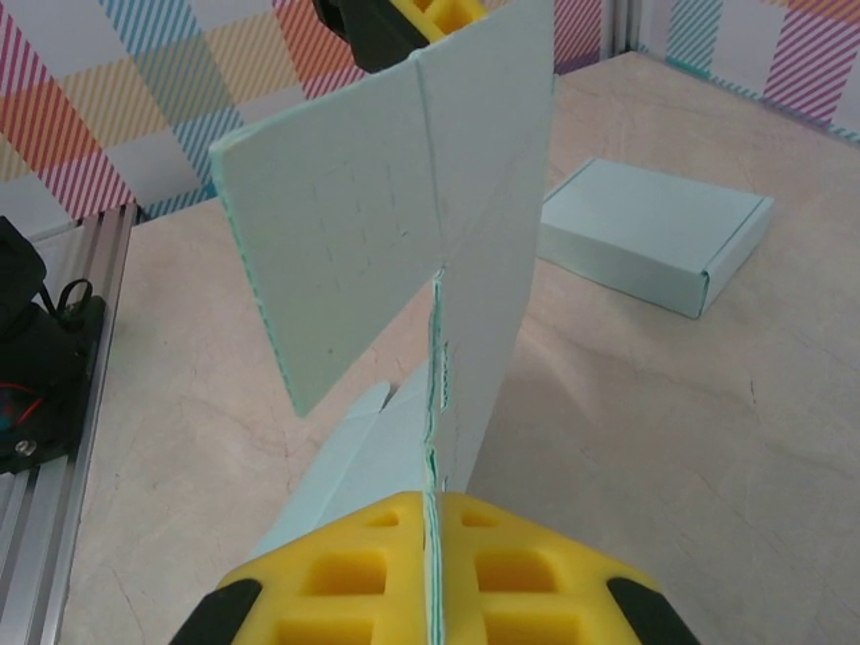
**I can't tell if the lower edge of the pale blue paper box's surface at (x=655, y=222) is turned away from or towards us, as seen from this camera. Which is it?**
towards

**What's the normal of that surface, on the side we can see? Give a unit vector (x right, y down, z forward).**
[-0.21, -0.68, -0.70]

